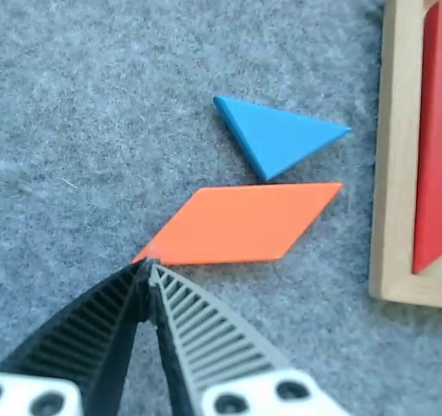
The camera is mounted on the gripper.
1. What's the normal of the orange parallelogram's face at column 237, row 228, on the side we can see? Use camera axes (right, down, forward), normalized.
(0.13, -0.10, -0.99)
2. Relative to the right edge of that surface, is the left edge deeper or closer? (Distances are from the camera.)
Closer
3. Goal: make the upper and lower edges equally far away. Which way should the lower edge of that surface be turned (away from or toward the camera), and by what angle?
Turn it 3° away from the camera
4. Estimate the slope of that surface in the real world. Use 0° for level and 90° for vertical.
1°
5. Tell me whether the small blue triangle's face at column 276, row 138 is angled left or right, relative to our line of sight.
Right
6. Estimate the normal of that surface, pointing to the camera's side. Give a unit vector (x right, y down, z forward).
(0.12, -0.05, -0.99)
